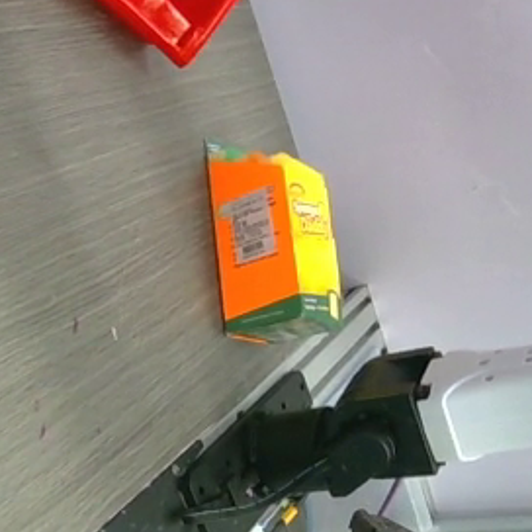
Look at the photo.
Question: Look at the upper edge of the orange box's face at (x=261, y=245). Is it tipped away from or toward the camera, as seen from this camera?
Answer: Away.

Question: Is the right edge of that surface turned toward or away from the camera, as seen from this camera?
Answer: Toward.

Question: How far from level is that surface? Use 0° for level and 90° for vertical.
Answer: 90°.

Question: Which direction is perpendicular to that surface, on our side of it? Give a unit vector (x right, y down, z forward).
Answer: [-0.51, -0.16, -0.85]

